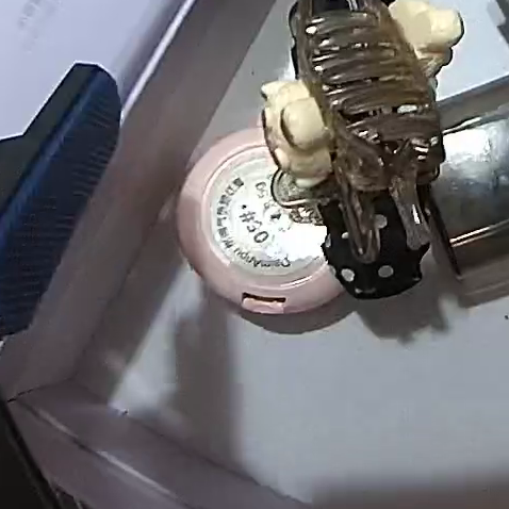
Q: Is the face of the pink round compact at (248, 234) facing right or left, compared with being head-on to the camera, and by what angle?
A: Left by 9°
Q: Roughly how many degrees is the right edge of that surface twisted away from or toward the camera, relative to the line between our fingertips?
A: Toward the camera by 2°
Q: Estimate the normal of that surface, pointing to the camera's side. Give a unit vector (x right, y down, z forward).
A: x=-0.15, y=0.02, z=-0.99
